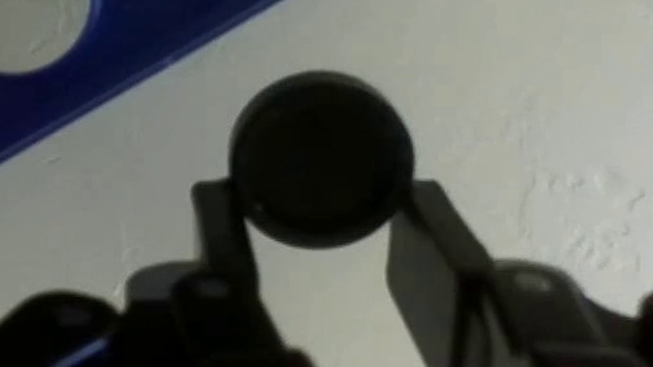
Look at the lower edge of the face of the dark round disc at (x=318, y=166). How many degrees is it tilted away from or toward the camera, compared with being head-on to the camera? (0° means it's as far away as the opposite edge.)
1 degree away

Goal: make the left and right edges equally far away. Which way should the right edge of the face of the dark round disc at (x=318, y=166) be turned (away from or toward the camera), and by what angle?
Turn it 5 degrees toward the camera

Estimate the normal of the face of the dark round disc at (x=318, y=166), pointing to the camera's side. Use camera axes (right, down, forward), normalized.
[0.09, 0.04, -1.00]

